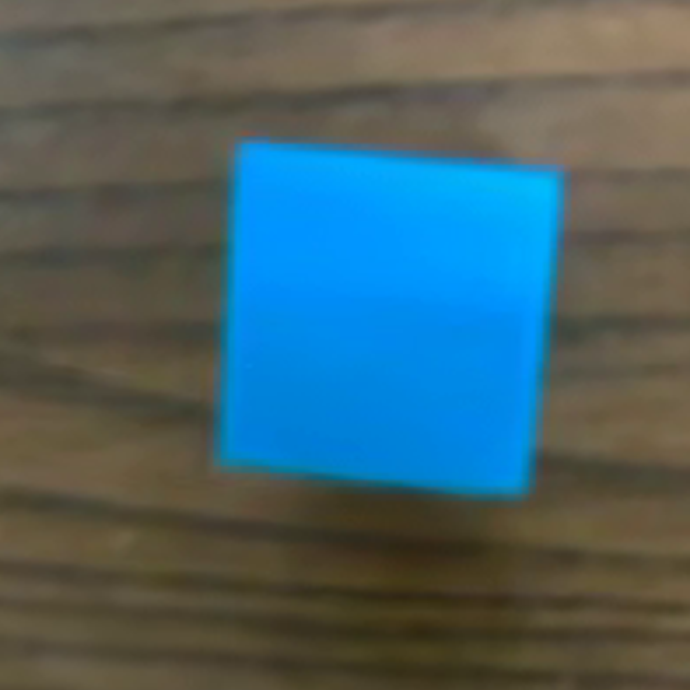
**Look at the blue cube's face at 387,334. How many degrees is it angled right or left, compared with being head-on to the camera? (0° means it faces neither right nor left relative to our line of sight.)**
left by 9°

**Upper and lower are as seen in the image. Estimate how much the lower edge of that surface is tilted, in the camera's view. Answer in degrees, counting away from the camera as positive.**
-3

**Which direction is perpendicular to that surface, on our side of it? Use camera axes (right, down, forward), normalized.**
[-0.19, -0.04, -0.98]

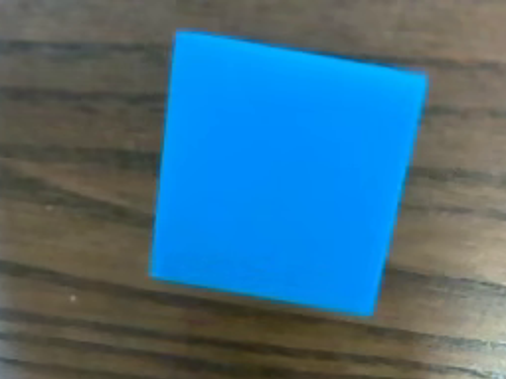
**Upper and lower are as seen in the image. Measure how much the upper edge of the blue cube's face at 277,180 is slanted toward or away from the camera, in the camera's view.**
toward the camera by 2°

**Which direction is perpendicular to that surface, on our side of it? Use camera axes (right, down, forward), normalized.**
[-0.10, 0.05, -0.99]

